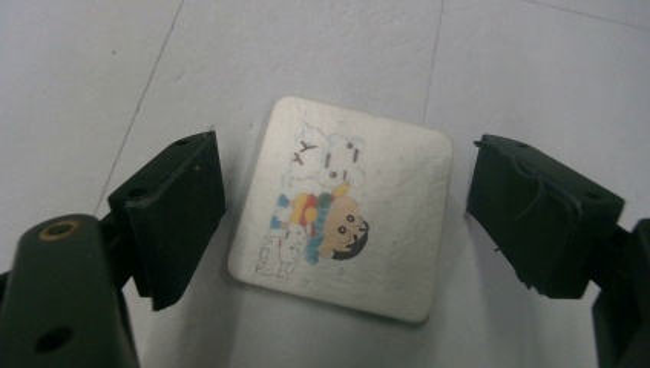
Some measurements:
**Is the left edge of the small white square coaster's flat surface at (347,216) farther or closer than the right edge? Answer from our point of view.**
Closer

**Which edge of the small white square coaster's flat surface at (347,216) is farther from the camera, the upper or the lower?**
Upper

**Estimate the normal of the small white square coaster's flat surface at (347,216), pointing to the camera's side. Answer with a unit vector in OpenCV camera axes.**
x=0.10, y=-0.26, z=-0.96

